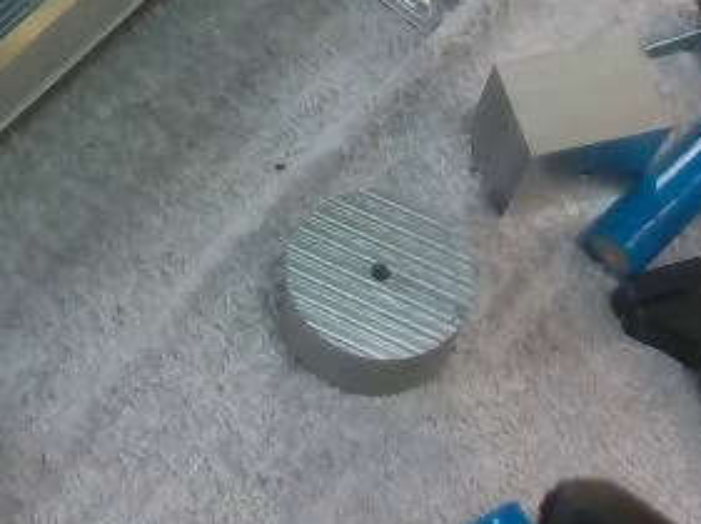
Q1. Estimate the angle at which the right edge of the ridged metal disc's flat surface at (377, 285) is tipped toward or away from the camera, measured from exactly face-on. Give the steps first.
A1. Normal (right, down, forward): [0.11, -0.39, -0.91]
Result: away by 8°

